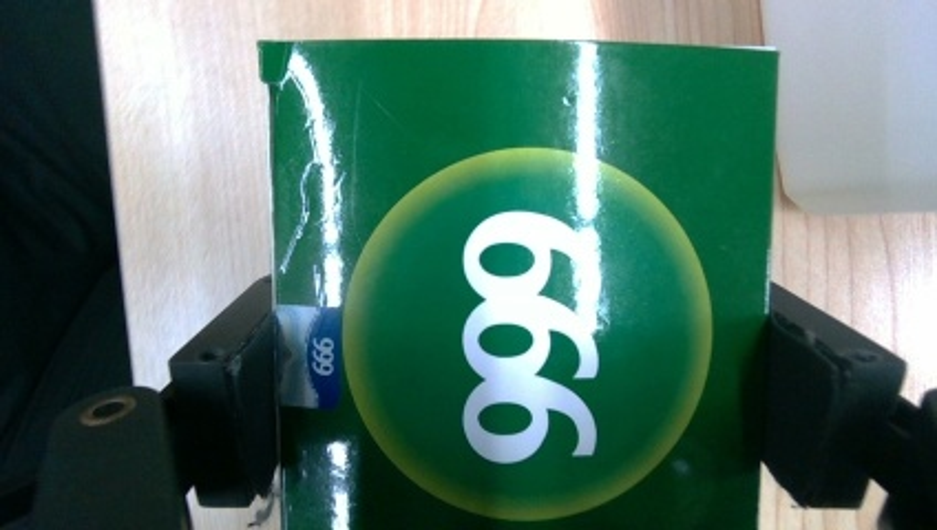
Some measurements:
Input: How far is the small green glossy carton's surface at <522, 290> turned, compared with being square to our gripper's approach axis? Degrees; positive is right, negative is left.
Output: 0
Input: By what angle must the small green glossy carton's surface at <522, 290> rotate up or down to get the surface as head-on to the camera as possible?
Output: turn it up by 9 degrees
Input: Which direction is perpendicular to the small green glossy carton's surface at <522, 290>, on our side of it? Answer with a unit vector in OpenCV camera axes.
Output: (0.01, 0.11, -0.99)
